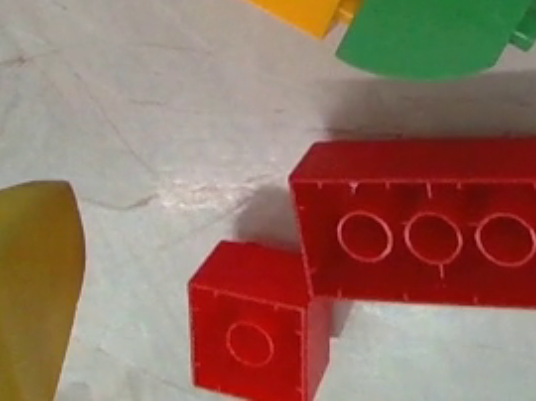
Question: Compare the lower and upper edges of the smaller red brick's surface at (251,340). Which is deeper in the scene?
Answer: the lower edge

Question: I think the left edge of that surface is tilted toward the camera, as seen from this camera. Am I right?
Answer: no

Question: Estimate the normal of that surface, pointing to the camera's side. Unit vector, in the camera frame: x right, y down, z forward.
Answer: x=-0.35, y=0.49, z=-0.80

